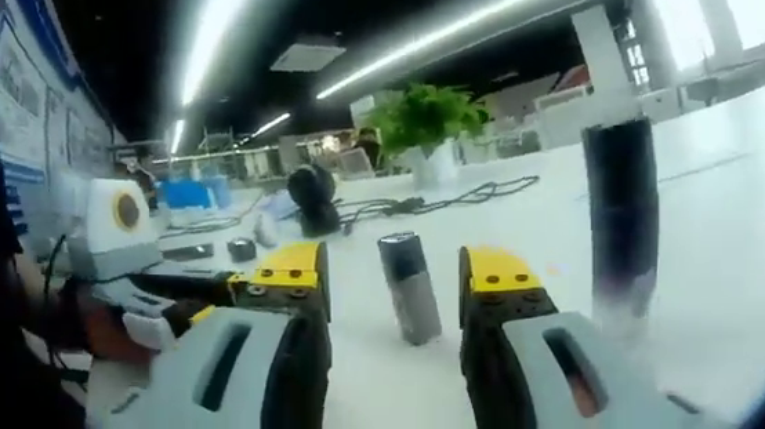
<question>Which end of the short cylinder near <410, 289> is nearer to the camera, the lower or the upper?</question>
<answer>upper</answer>
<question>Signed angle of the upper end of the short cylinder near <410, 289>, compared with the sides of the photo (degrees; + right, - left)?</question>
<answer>-15</answer>
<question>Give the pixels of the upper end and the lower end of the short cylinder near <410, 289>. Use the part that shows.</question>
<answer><396, 233> and <426, 343></answer>
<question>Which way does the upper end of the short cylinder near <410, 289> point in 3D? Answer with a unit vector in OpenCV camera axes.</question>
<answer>(-0.22, -0.96, -0.16)</answer>
